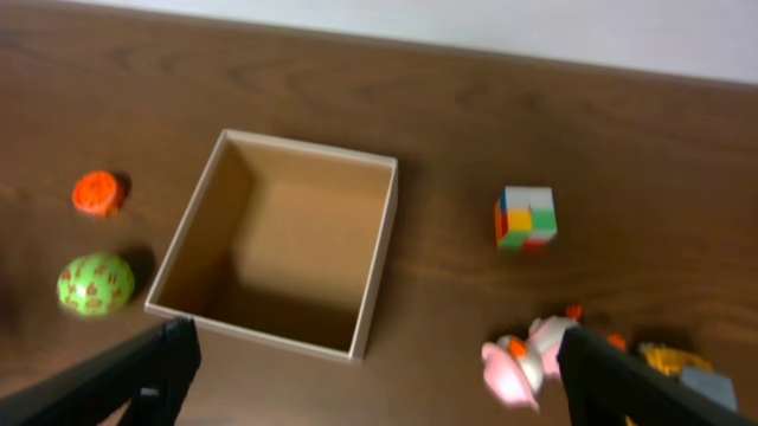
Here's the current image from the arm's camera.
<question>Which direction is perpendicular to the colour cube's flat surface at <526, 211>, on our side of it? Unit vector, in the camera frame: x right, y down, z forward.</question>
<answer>(-0.06, -0.39, -0.92)</answer>
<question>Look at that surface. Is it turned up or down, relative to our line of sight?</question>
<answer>up</answer>
